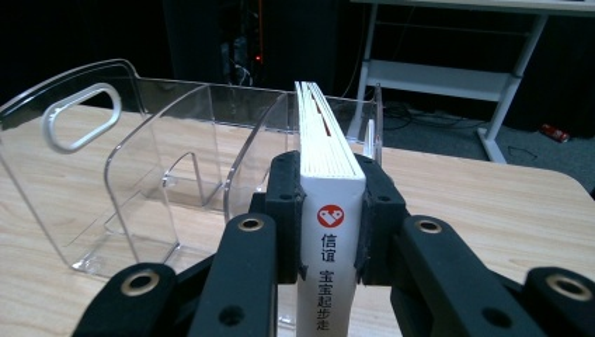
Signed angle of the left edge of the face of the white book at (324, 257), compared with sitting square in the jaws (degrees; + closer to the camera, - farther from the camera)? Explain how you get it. Normal (right, down, forward): x=0.02, y=0.35, z=-0.94
Line between the fingertips: x=1.00, y=0.01, z=0.01
Result: 1
